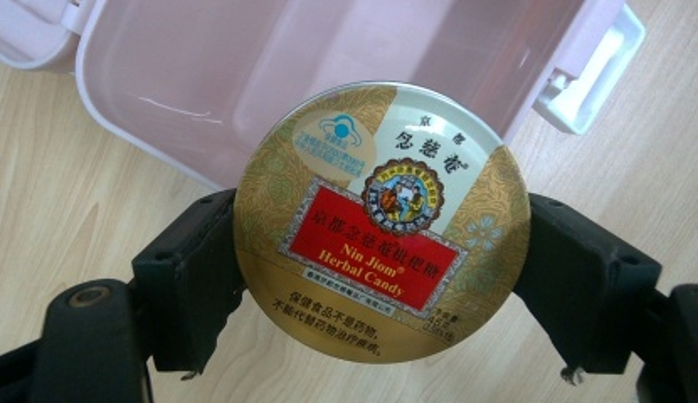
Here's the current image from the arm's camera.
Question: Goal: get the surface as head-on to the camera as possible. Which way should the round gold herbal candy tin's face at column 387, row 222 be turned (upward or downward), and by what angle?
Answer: Turn it 18° up.

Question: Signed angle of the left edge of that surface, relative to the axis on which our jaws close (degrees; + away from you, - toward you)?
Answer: 2

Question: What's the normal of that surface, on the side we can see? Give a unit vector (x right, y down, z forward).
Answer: (-0.02, 0.26, -0.97)

